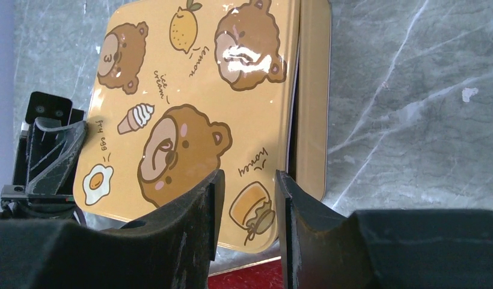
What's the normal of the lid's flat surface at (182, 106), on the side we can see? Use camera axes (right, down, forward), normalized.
(-0.44, -0.09, -0.89)

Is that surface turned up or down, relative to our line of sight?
up

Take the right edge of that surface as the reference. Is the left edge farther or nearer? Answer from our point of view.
farther

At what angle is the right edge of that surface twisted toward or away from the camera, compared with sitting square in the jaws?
23 deg toward the camera

